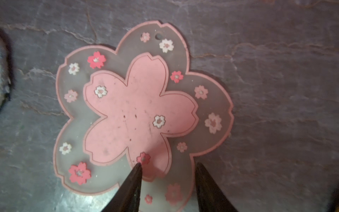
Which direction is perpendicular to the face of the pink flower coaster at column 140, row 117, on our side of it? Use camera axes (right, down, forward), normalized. x=-0.01, y=-0.06, z=-1.00
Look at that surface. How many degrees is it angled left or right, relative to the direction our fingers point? left by 2 degrees
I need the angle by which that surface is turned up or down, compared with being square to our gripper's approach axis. up by 31 degrees
